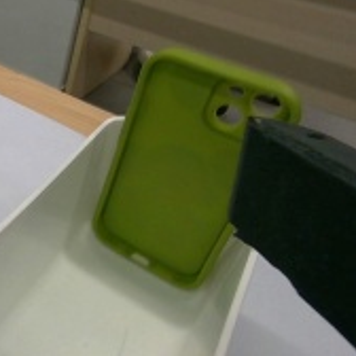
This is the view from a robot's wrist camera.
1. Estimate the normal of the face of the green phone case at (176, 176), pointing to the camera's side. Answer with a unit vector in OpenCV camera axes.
x=-0.27, y=0.53, z=-0.80
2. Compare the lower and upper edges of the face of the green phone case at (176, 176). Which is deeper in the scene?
lower
